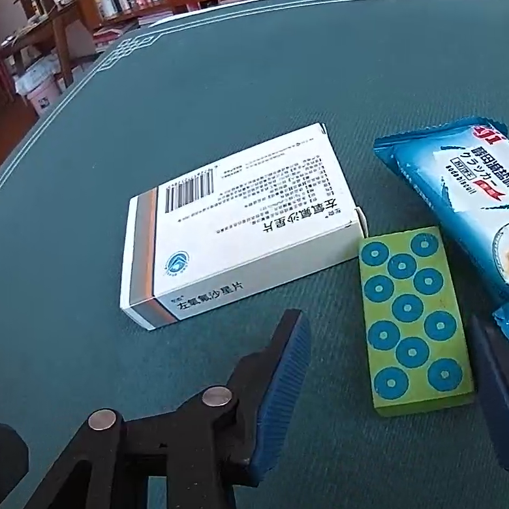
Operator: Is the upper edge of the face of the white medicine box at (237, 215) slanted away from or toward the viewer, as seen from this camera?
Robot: Away from the viewer.
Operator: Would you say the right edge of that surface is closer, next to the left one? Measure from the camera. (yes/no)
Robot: Yes.
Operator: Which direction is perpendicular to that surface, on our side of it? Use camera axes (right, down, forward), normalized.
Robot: [-0.38, -0.54, -0.75]
